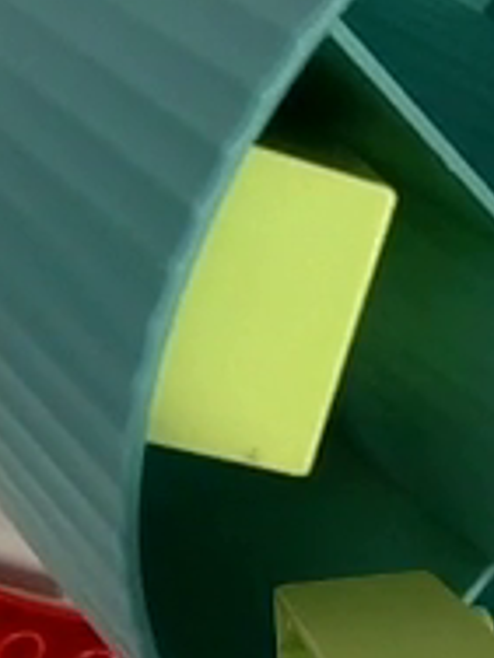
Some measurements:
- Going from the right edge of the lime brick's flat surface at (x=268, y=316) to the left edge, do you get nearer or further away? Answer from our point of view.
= Nearer.
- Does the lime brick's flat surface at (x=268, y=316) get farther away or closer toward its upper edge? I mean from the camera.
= Closer.
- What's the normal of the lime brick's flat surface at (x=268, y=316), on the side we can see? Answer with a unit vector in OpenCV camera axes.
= x=0.28, y=0.24, z=-0.93
